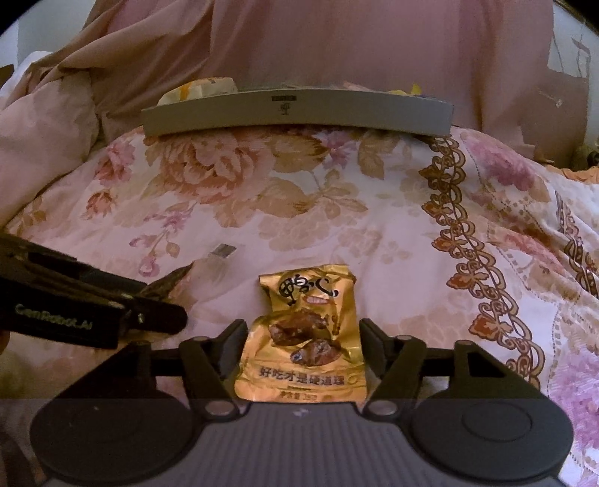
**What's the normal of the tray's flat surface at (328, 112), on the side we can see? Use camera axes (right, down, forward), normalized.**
(-0.18, 0.63, -0.75)

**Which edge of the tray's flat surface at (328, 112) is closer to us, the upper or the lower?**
the upper edge

